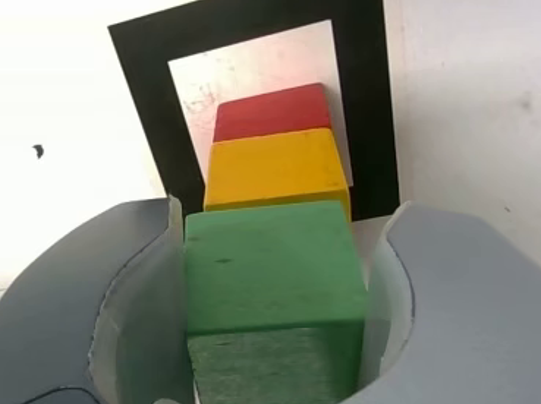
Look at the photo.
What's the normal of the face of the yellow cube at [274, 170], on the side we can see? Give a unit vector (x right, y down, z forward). (-0.11, -0.87, -0.47)
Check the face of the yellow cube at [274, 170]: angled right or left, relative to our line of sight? Left
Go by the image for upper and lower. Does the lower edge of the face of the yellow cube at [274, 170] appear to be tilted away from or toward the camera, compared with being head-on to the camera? Toward
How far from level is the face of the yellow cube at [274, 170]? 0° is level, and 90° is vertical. 87°
